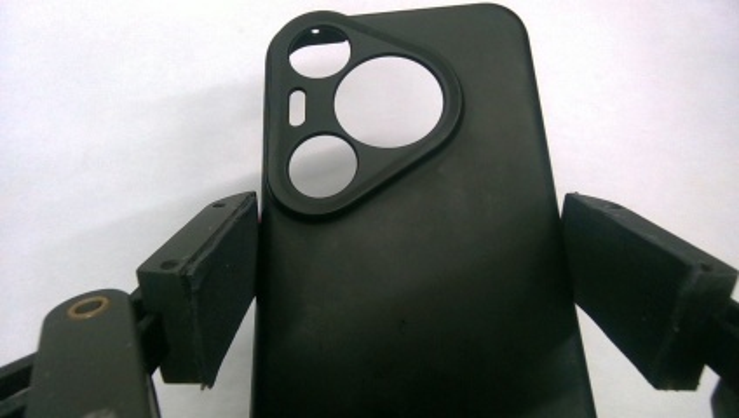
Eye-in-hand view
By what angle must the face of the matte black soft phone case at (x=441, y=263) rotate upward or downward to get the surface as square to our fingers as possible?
turn it down by 32 deg
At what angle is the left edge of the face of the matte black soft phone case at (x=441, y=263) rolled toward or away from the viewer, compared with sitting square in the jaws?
away by 2 deg
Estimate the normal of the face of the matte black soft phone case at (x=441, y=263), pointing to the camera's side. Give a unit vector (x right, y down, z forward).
[-0.04, -0.23, -0.97]
